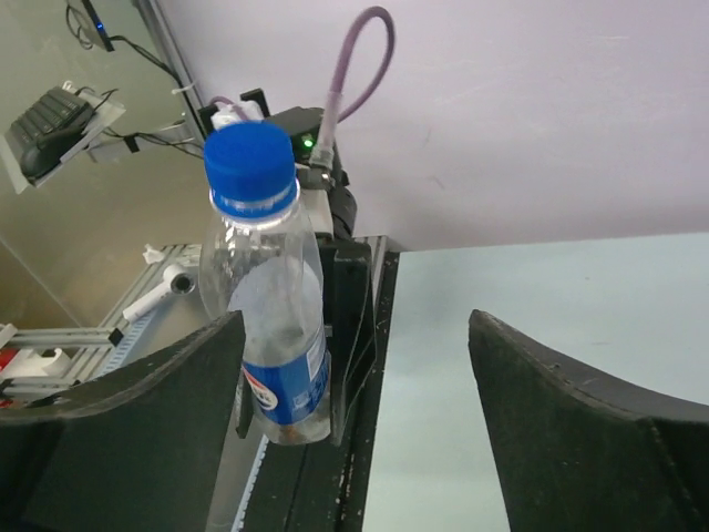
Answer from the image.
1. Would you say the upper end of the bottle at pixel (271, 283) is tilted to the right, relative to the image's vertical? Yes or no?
No
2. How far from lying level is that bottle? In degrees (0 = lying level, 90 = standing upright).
79 degrees
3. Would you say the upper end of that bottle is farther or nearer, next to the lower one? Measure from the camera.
Nearer
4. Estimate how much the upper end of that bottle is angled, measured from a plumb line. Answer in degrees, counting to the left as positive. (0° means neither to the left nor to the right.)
-8
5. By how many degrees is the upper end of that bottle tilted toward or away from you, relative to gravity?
8 degrees toward me
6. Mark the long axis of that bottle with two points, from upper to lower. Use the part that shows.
(237, 123) and (305, 443)
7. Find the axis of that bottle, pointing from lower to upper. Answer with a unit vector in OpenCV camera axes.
(-0.02, -0.74, -0.67)
